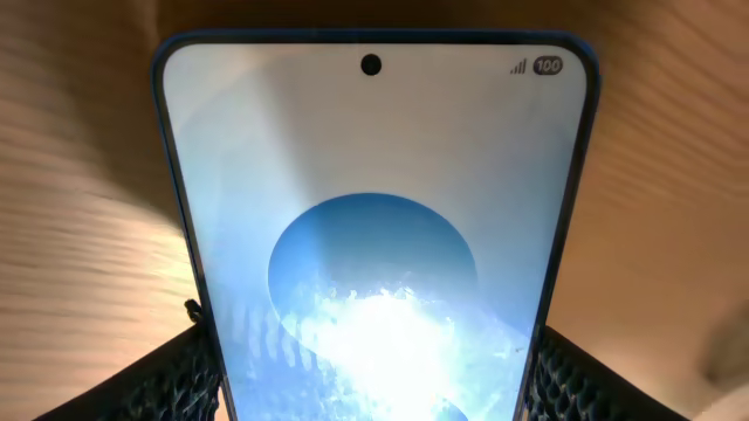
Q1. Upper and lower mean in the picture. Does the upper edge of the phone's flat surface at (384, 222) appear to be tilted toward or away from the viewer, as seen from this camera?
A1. toward the viewer

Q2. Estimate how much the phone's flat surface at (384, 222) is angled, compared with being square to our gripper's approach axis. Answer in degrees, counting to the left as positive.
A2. 0

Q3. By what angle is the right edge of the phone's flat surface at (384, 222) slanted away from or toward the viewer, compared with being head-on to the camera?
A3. away from the viewer by 1°

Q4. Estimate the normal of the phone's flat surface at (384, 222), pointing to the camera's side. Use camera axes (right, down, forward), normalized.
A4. x=-0.01, y=0.39, z=-0.92

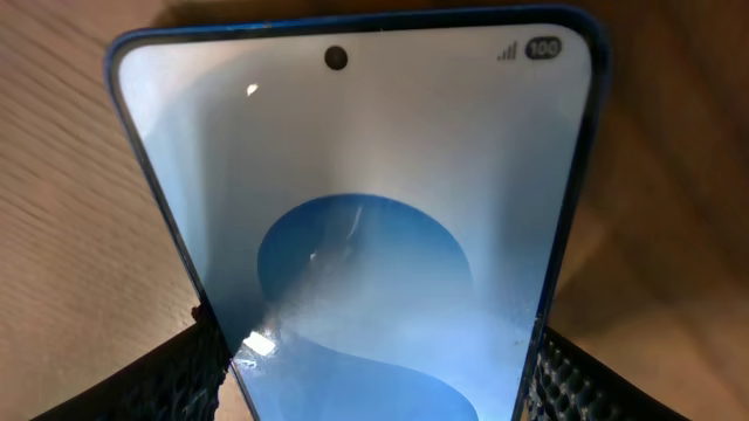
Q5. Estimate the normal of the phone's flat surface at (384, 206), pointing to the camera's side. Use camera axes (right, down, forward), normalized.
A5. x=-0.09, y=0.51, z=-0.85

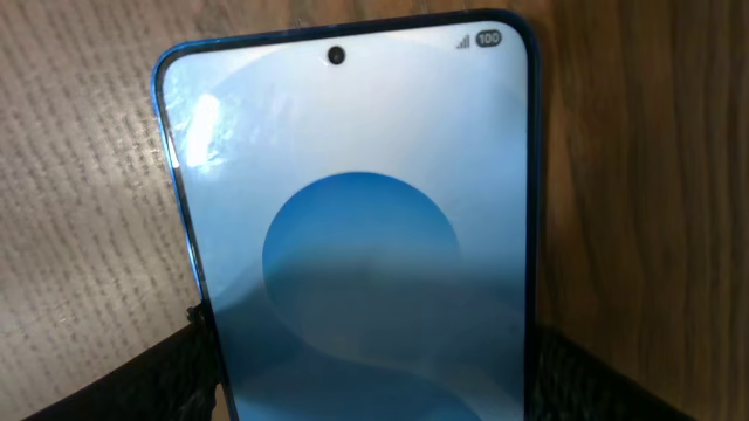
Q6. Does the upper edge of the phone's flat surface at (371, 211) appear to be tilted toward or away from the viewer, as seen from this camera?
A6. toward the viewer

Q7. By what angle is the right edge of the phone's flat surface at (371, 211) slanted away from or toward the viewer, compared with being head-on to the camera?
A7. toward the viewer by 3°

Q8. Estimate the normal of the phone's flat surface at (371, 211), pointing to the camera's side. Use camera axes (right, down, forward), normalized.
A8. x=-0.04, y=0.22, z=-0.97

